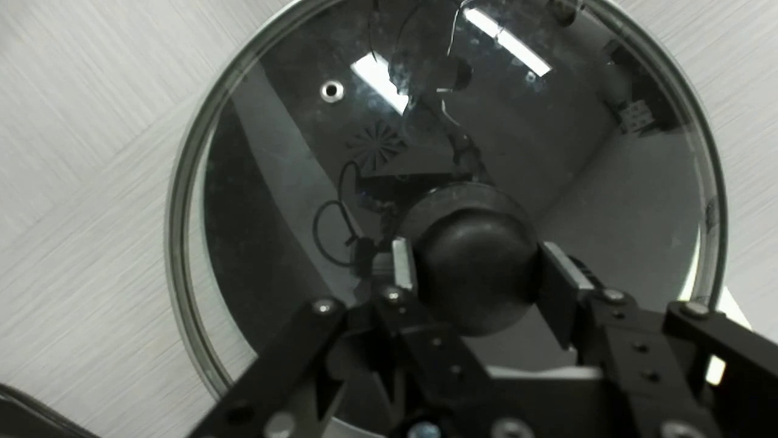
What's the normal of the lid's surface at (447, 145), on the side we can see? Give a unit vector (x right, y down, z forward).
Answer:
[0.03, 0.10, -0.99]
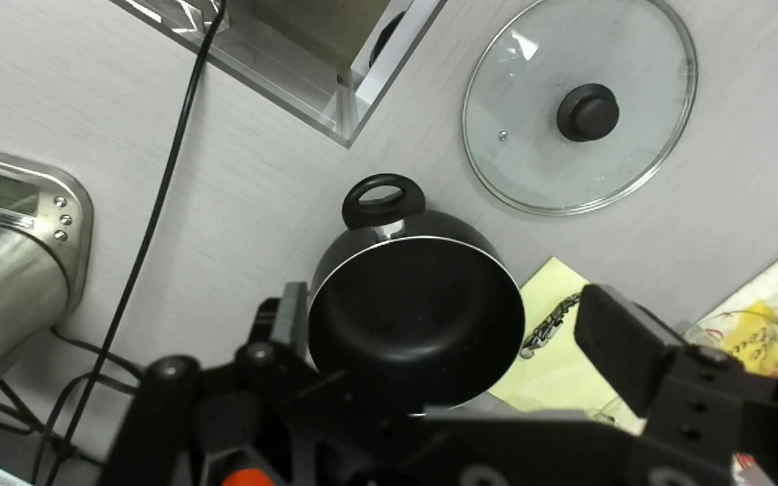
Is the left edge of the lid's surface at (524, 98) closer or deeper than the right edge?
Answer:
Closer
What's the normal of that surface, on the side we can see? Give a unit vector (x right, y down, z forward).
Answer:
[0.08, 0.45, -0.89]
